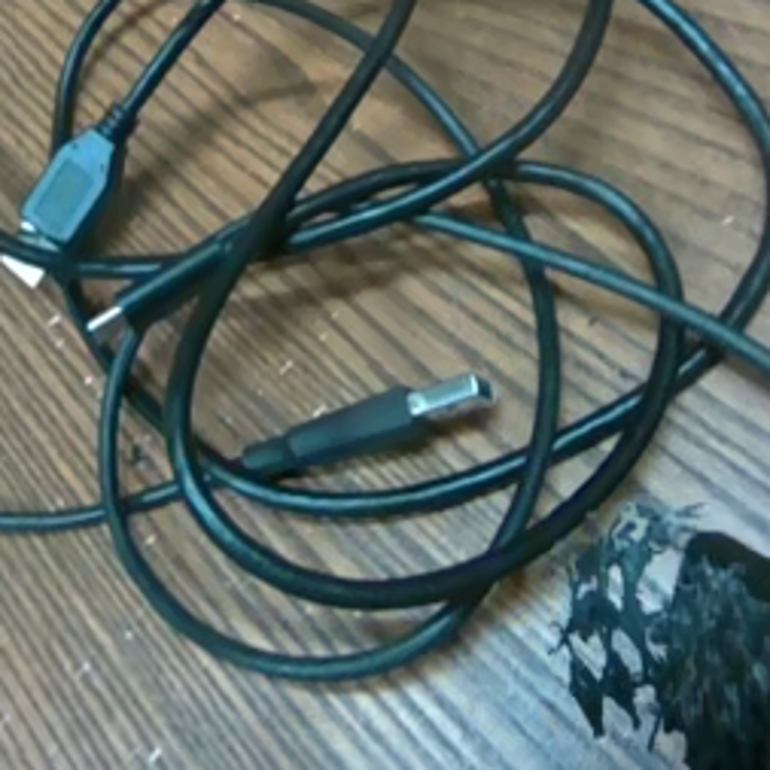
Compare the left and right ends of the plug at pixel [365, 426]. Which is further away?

left

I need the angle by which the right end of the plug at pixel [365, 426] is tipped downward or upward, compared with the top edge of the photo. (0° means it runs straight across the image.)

up by 18°

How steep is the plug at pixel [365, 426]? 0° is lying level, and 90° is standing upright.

2°

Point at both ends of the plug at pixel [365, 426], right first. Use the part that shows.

[489, 385] and [242, 467]

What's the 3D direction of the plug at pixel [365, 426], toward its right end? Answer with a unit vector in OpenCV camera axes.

[0.93, -0.32, -0.17]

